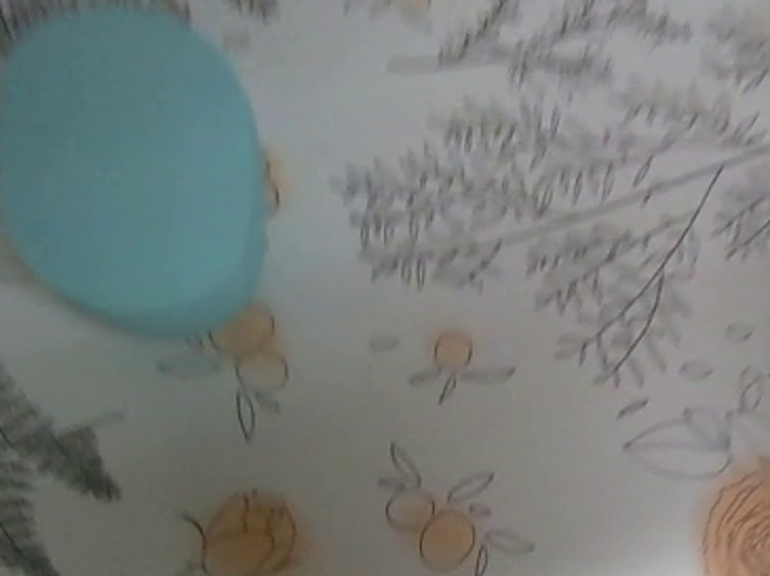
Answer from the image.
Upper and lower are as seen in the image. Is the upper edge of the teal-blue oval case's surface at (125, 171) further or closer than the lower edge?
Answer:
further
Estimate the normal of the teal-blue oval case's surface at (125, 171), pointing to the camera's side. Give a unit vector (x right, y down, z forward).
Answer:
x=-0.01, y=-0.34, z=-0.94
